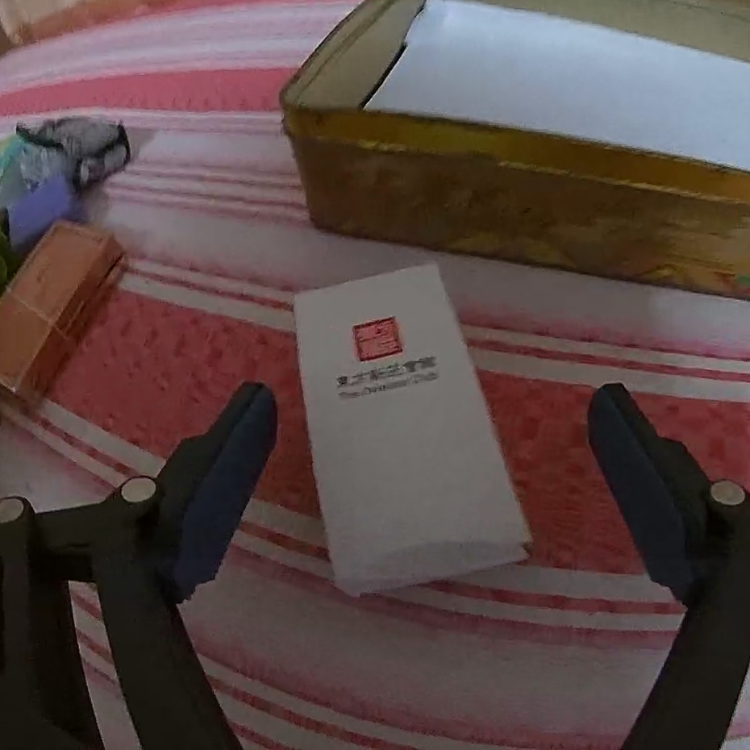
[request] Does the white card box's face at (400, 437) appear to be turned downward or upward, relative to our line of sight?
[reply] upward
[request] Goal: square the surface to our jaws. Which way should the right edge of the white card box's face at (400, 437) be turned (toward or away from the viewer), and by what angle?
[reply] turn it 3 degrees away from the viewer
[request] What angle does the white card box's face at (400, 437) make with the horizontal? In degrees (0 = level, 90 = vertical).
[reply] 1 degree
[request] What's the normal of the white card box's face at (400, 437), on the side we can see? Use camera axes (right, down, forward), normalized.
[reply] x=-0.13, y=-0.46, z=-0.88
